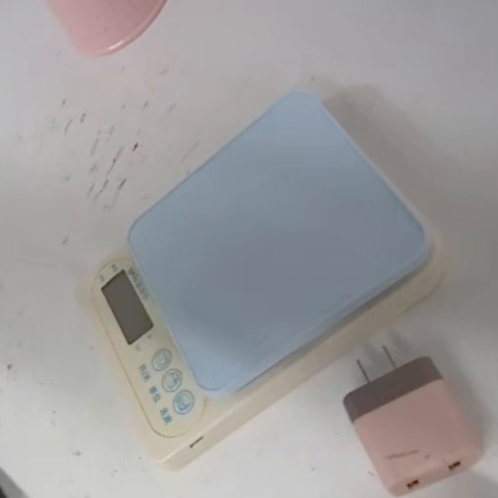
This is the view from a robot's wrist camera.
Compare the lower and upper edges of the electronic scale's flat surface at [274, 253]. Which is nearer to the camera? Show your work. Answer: Normal (right, down, forward): x=-0.34, y=-0.47, z=-0.81
Result: lower
